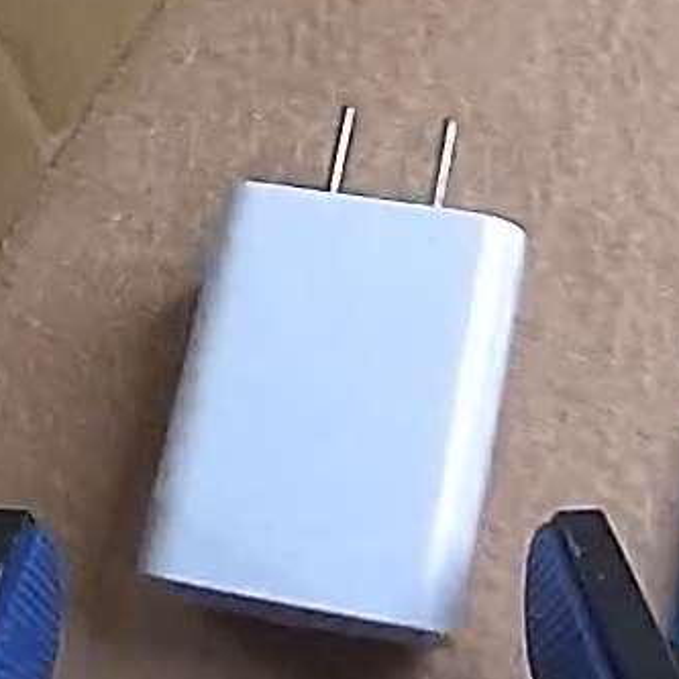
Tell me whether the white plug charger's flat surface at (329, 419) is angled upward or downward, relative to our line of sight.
Upward.

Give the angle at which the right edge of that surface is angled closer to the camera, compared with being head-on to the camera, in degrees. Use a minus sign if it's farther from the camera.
6

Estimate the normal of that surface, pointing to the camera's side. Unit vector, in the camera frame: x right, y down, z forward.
[-0.10, -0.30, -0.95]

